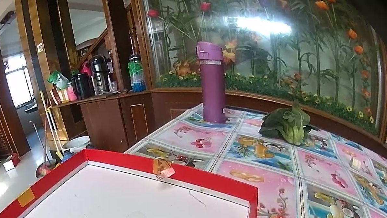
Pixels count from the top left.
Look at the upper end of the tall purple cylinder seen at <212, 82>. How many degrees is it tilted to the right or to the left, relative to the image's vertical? to the left by 5°
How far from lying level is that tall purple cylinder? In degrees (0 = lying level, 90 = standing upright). 85°
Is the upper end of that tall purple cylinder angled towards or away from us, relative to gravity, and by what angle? towards us by 1°
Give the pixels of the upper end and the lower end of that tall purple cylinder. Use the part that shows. <207, 41> and <214, 122>
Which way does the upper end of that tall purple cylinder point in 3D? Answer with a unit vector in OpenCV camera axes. [-0.05, -0.97, -0.22]
